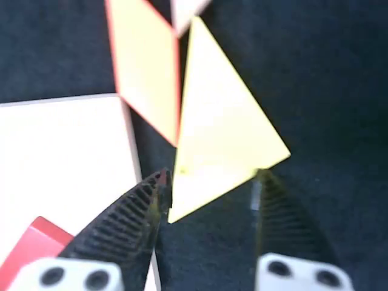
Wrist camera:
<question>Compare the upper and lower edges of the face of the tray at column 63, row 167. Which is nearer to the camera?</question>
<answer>the upper edge</answer>
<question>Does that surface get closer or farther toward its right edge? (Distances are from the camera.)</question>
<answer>closer</answer>
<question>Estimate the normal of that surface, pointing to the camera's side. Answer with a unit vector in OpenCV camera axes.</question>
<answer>x=-0.09, y=0.40, z=-0.91</answer>
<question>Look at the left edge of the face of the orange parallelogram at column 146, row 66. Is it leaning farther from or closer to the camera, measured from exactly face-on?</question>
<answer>farther from the camera</answer>
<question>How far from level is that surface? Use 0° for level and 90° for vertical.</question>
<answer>4 deg</answer>
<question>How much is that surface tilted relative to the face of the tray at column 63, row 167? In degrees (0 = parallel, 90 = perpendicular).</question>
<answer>3 deg</answer>
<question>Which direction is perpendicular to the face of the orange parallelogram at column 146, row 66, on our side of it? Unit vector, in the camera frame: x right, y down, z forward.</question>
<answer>x=-0.15, y=0.38, z=-0.91</answer>
